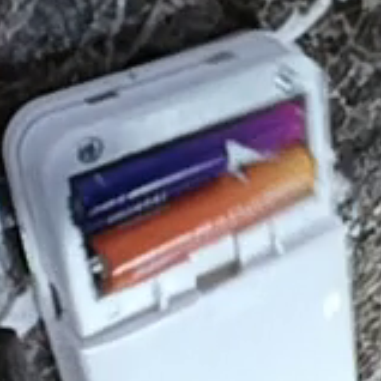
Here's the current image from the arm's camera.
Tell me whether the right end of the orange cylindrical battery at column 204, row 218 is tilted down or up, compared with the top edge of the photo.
up
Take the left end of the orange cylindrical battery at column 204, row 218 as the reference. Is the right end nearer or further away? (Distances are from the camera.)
further away
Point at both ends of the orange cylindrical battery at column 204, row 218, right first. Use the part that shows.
column 314, row 162 and column 92, row 271
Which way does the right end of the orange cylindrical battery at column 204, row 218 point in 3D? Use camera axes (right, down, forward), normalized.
[0.83, -0.40, 0.39]
